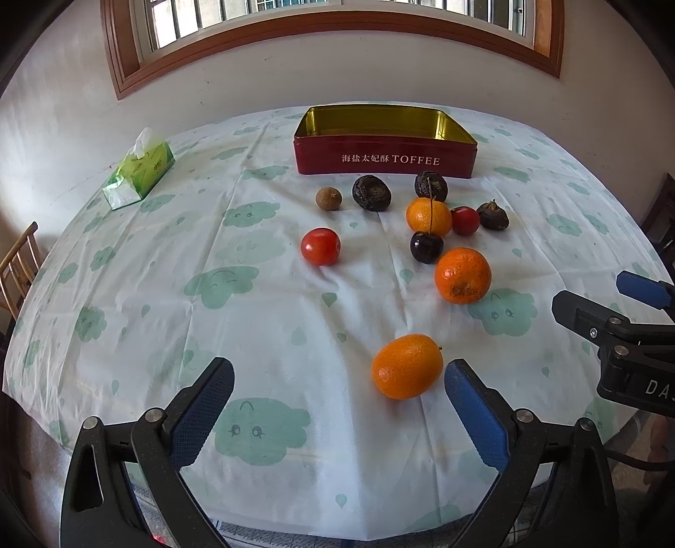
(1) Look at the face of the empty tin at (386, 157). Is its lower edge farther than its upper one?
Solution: Yes
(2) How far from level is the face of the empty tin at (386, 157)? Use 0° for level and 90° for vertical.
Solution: 87 deg
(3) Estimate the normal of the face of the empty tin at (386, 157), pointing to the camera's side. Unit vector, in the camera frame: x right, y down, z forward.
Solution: [-0.05, 0.74, -0.68]
